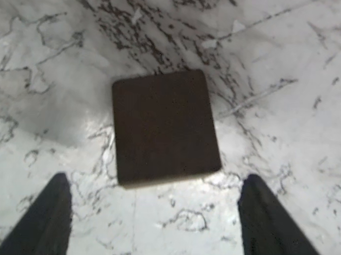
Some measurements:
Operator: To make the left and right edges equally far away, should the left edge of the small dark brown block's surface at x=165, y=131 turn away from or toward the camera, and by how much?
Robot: turn it 5° away from the camera
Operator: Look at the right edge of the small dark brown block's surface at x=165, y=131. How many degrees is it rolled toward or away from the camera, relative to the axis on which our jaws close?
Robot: 3° away
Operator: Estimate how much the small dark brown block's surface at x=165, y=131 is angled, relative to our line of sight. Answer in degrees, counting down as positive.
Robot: -7
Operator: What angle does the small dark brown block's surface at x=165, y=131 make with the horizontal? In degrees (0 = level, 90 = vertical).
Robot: 42°
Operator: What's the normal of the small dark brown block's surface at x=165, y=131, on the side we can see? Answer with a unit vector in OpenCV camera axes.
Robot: x=0.10, y=-0.13, z=-0.99
